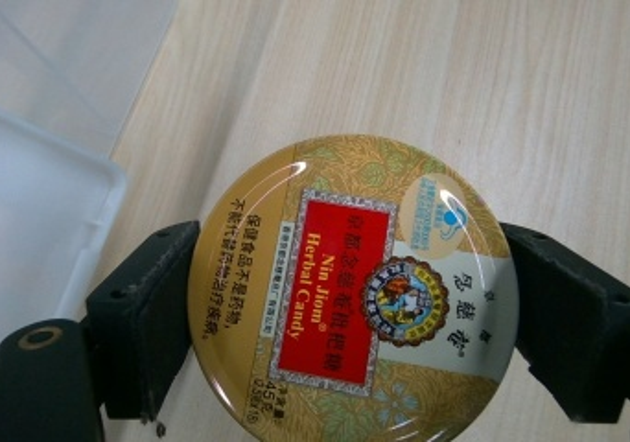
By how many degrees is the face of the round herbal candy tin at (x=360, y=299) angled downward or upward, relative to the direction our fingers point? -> 25 degrees upward
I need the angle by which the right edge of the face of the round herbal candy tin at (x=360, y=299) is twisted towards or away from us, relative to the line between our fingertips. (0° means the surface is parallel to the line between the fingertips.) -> 3 degrees towards us
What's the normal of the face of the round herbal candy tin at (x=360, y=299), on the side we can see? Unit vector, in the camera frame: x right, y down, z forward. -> (-0.03, -0.13, -0.99)
